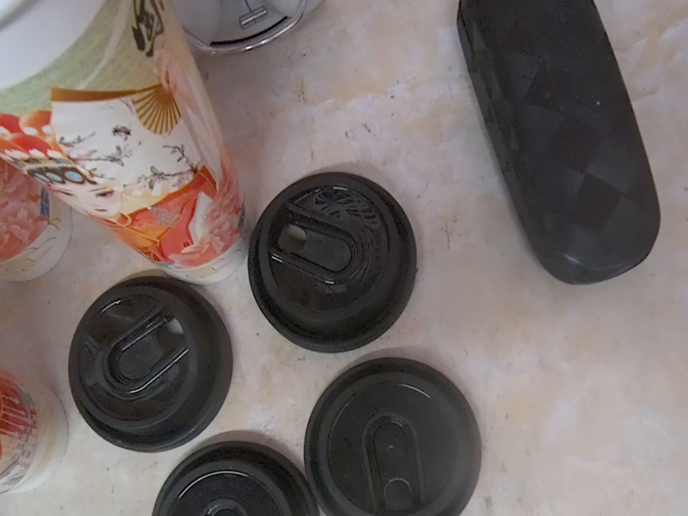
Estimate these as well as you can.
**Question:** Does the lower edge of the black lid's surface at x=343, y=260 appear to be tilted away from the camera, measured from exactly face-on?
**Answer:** No

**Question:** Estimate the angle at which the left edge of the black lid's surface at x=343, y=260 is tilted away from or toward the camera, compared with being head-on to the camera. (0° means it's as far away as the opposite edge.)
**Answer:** 4 degrees away

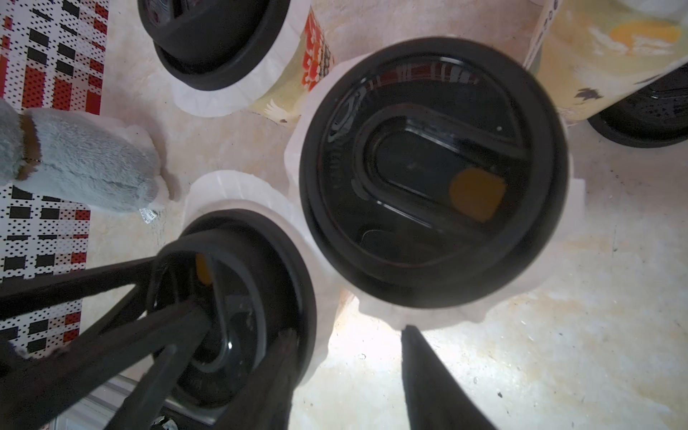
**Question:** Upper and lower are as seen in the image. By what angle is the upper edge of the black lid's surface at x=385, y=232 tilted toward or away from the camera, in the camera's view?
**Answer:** 1 degree away

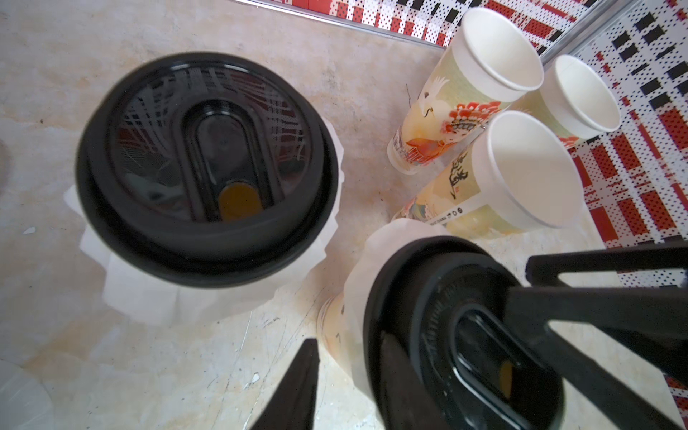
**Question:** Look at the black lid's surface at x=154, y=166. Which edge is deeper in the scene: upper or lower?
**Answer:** Upper

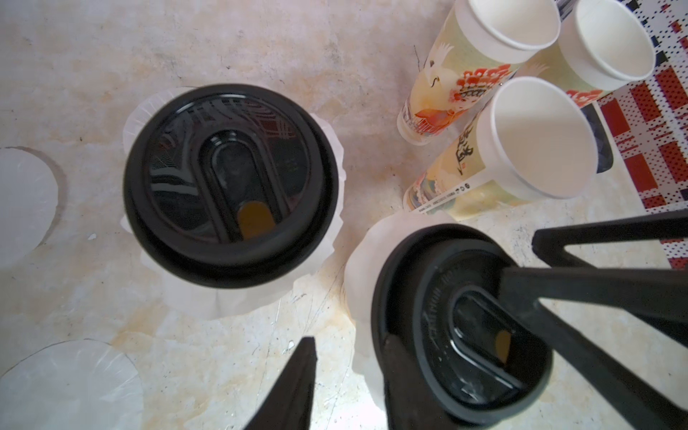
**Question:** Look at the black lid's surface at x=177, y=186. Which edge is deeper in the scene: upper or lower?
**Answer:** Upper

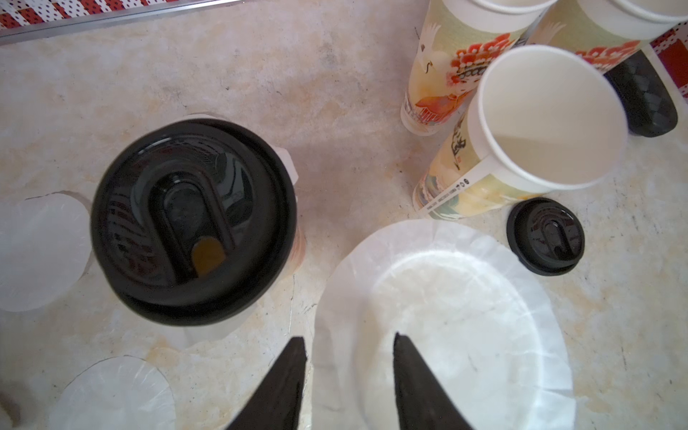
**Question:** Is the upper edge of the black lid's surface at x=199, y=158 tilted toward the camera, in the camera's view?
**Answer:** No

